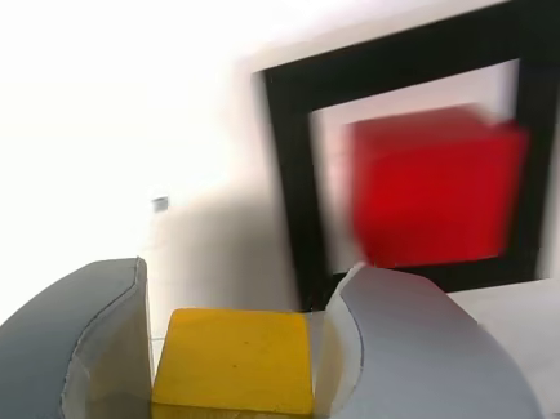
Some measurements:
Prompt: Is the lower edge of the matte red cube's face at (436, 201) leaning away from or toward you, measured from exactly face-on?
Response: Away from me

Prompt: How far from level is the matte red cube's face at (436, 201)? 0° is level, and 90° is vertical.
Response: 4 degrees

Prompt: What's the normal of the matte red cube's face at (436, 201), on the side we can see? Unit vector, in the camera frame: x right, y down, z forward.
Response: (-0.02, 0.39, -0.92)

